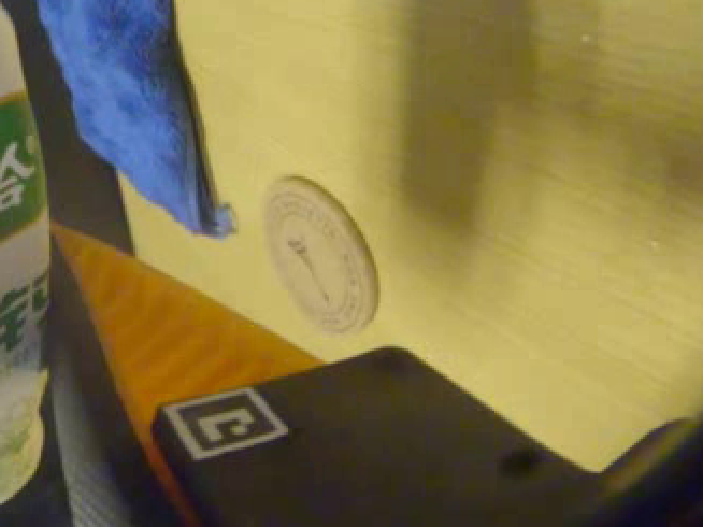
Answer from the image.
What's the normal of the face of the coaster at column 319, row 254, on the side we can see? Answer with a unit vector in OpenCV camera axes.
x=-0.77, y=0.45, z=-0.46
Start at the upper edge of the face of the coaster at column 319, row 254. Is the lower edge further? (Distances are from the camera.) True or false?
true
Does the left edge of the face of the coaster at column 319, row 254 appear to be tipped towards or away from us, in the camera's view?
away
